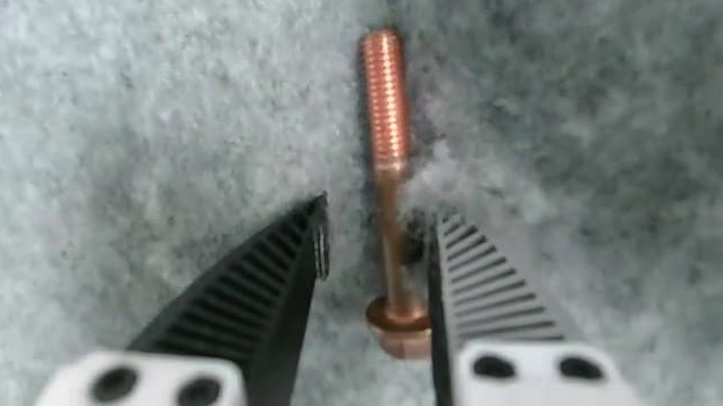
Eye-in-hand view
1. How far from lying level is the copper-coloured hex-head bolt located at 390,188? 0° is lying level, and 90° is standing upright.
5°.
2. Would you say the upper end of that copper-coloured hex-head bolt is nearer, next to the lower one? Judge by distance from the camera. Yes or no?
Yes.
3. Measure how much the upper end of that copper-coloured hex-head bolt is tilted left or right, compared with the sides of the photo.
Left by 2°.
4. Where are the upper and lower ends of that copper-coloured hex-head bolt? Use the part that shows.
384,29 and 396,358
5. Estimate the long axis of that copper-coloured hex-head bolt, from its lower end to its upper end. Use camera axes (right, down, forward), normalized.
x=-0.05, y=-0.95, z=-0.31
